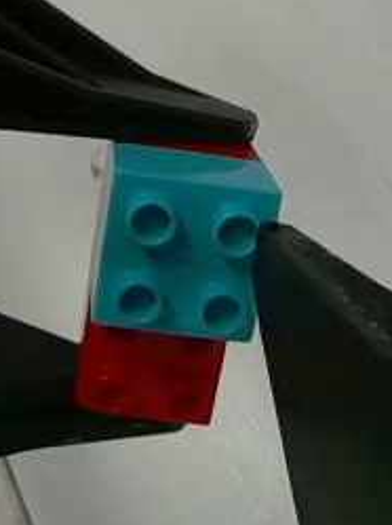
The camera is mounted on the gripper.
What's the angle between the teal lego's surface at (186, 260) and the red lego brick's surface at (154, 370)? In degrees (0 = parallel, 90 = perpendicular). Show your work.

Normal (right, down, forward): [0.05, 0.39, -0.92]
Other normal: [0.05, 0.30, -0.95]
Result: 6 deg.

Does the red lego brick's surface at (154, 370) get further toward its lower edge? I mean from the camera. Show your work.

Normal (right, down, forward): [0.05, 0.30, -0.95]
Result: Yes.

